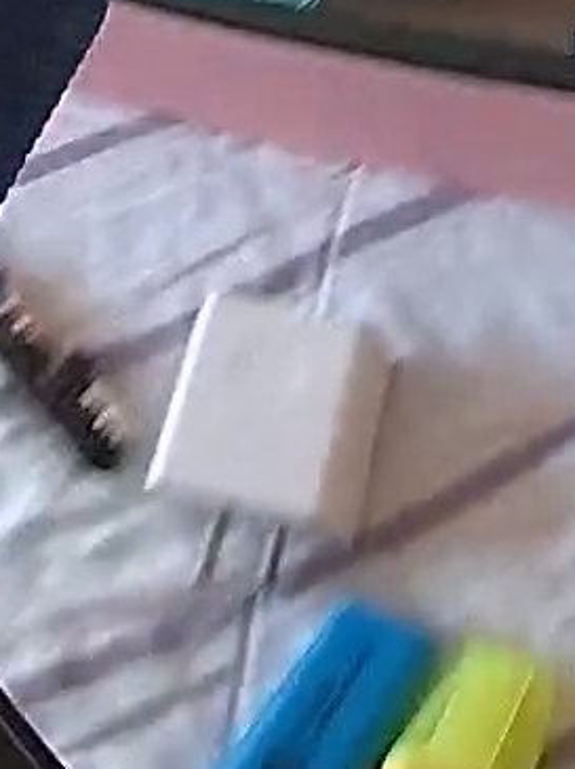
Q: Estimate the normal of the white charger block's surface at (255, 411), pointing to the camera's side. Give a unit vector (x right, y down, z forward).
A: x=-0.23, y=-0.38, z=-0.89
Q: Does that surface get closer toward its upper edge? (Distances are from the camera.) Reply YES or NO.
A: NO
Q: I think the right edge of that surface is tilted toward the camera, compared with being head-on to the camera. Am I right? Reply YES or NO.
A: YES
